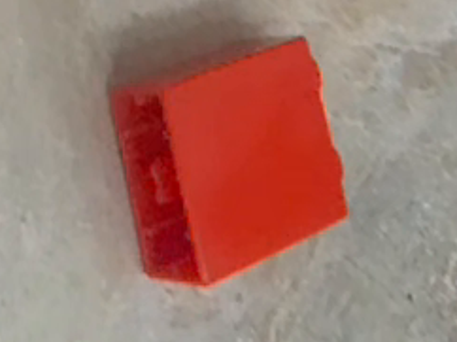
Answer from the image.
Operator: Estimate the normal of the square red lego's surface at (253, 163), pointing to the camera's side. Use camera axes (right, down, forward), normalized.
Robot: x=0.68, y=0.00, z=-0.73
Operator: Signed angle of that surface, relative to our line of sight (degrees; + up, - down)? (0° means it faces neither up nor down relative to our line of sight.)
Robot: 0
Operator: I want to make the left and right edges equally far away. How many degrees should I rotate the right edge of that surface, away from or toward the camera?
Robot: turn it 44° toward the camera
